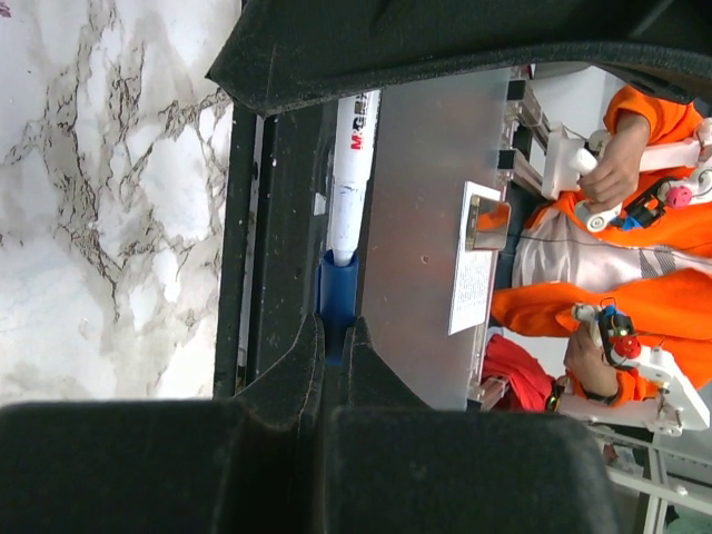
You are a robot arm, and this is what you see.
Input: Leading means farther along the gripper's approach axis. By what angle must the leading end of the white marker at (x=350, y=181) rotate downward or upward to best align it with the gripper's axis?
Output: turn it 71 degrees downward
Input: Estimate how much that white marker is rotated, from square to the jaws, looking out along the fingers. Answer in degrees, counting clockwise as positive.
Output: 8
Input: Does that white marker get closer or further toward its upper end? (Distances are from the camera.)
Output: closer
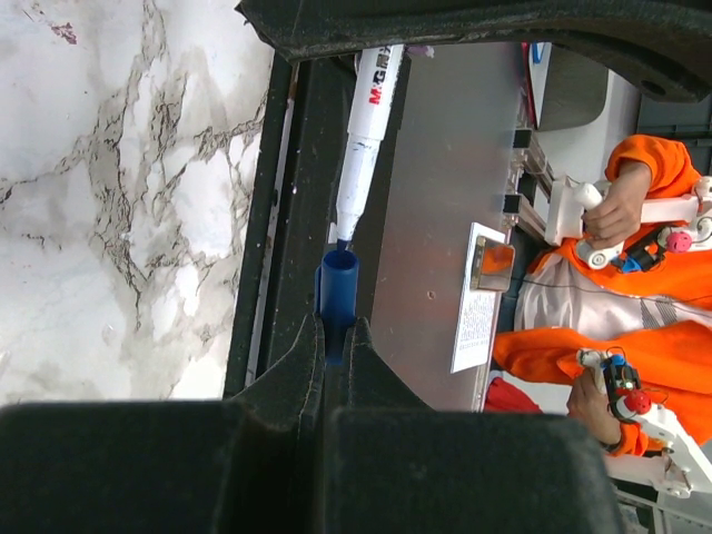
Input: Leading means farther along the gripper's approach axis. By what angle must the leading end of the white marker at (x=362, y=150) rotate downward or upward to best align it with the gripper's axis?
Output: turn it 62 degrees downward
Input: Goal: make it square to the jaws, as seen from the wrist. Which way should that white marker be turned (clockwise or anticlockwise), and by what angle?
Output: turn it 14 degrees anticlockwise
